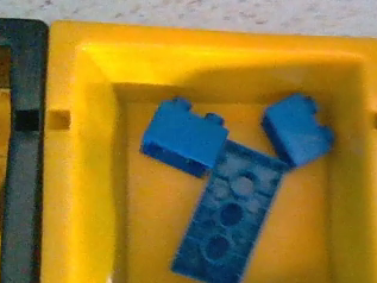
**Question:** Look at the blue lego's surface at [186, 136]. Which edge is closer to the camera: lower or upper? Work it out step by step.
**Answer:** Normal (right, down, forward): x=-0.04, y=-0.21, z=-0.98
Result: the lower edge

